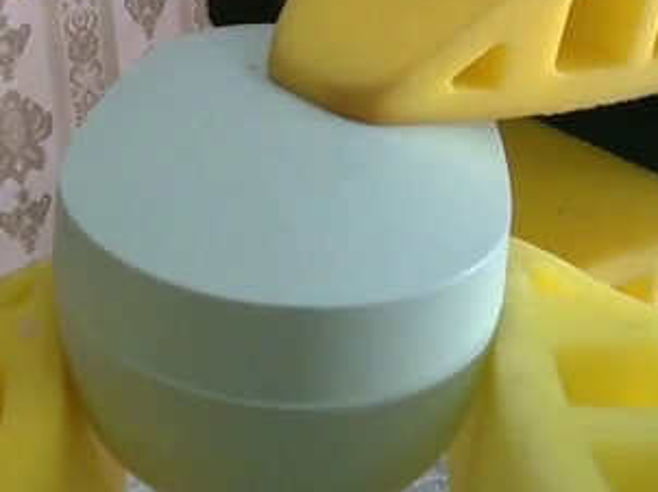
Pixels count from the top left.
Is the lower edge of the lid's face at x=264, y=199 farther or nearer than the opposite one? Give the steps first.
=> Normal (right, down, forward): (0.09, -0.72, -0.68)
Result: nearer
